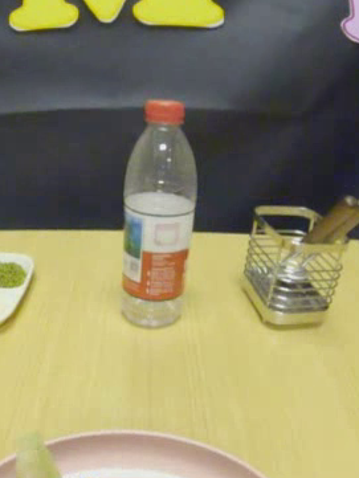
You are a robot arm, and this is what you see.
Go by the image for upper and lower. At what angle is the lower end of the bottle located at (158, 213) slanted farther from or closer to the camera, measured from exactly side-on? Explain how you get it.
Ends: lower (147, 326); upper (165, 100)
Axis, upper to lower (right, down, forward): (-0.10, 0.95, 0.29)
Result: Farther by 15°.
